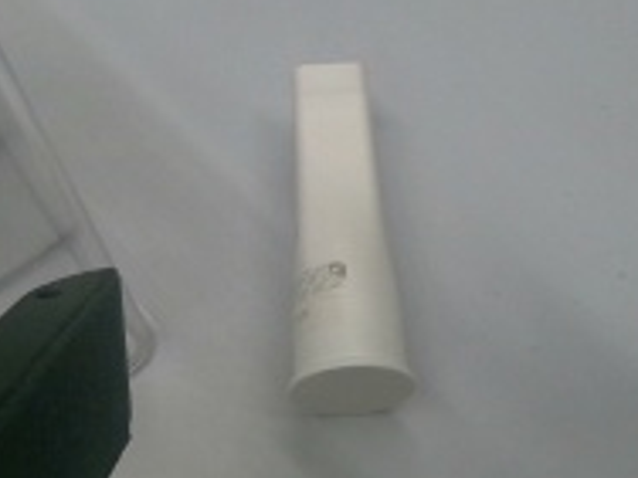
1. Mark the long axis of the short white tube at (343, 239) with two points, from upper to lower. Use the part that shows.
(329, 63) and (357, 413)
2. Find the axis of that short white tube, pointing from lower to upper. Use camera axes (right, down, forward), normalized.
x=-0.05, y=-0.82, z=0.57
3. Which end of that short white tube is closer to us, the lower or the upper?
The lower end.
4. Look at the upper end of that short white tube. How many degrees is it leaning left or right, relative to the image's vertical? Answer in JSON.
{"direction": "left", "degrees": 5}
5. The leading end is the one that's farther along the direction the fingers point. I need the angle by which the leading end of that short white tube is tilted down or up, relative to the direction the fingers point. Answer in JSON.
{"direction": "up", "degrees": 39}
